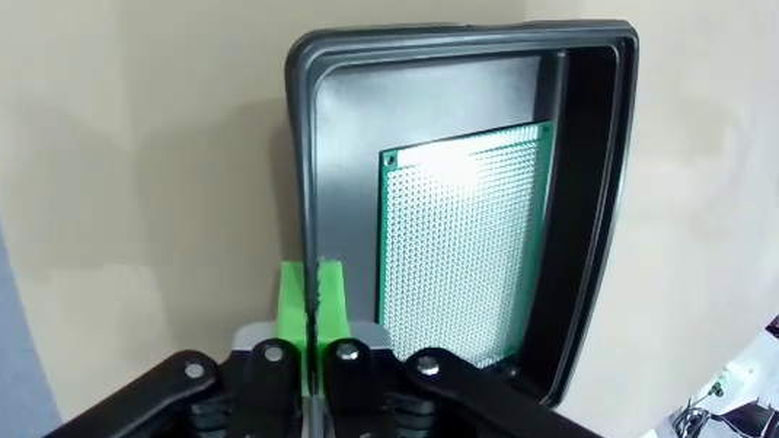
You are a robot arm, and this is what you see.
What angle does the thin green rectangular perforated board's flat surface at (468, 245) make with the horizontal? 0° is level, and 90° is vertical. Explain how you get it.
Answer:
Normal (right, down, forward): (0.46, 0.41, -0.79)
Up: (0.46, 0.38, -0.80)
Result: 2 degrees
